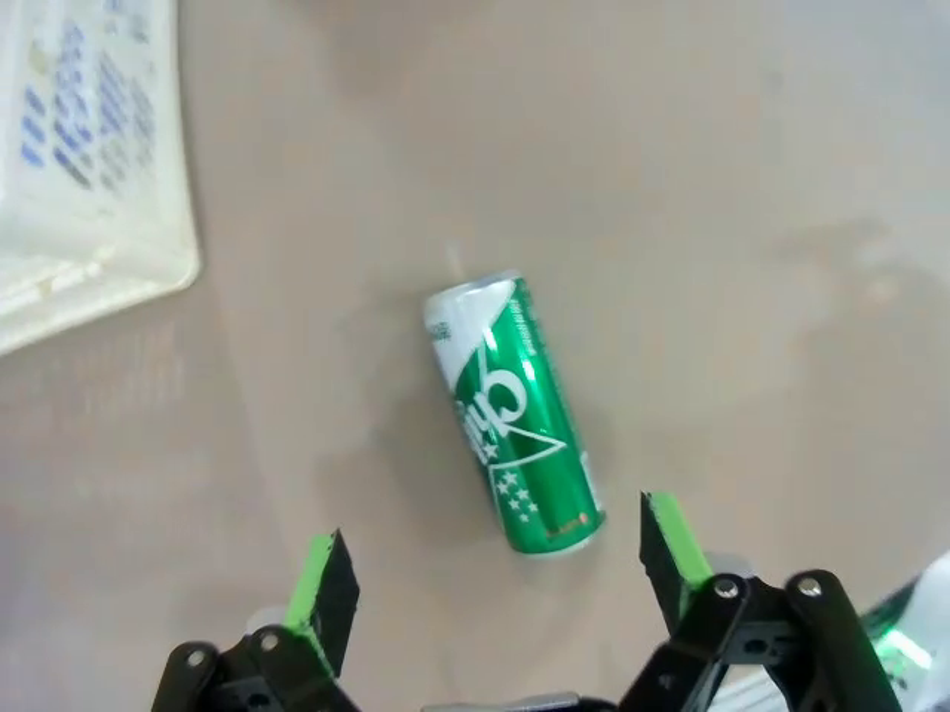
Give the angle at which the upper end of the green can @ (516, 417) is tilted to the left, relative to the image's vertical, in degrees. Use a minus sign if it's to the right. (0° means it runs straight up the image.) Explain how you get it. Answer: Ends: upper (469, 282); lower (561, 552)
Result: 19
